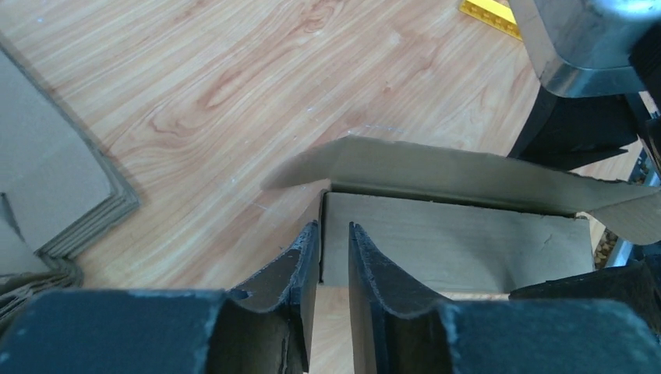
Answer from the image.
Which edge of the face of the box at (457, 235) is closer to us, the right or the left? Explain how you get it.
Normal (right, down, forward): (0.18, -0.21, -0.96)
Result: The left edge.
